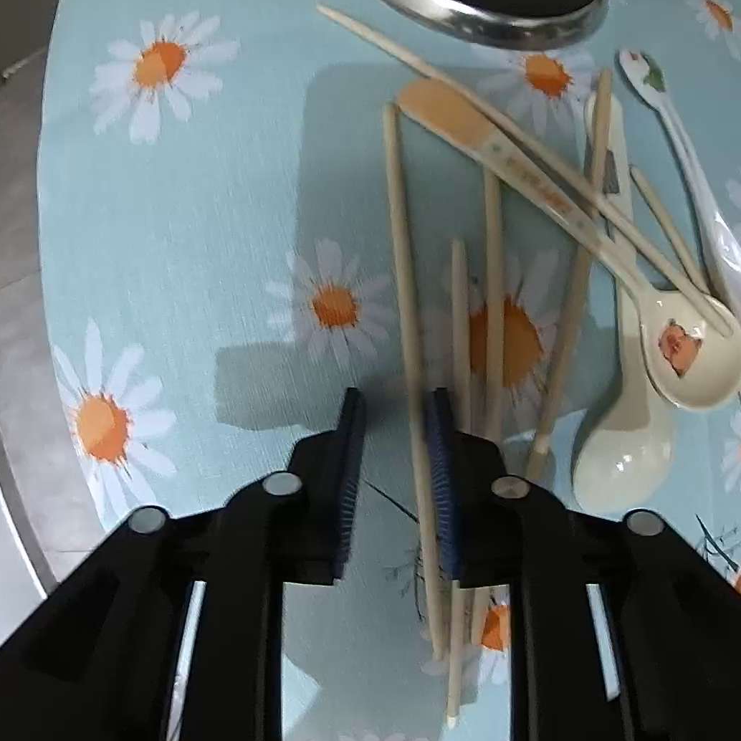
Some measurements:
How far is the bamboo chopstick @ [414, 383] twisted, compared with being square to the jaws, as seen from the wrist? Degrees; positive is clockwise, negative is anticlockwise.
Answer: -6
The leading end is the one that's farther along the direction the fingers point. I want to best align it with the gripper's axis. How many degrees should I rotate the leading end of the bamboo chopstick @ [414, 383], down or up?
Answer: Turn it down by 69 deg.
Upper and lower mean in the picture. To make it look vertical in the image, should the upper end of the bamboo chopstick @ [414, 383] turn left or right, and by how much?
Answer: Turn it right by 5 deg.
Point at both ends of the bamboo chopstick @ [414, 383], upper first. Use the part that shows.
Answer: [388, 103] and [438, 658]
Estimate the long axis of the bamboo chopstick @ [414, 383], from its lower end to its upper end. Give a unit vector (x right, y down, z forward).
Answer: x=-0.09, y=-0.99, z=-0.07
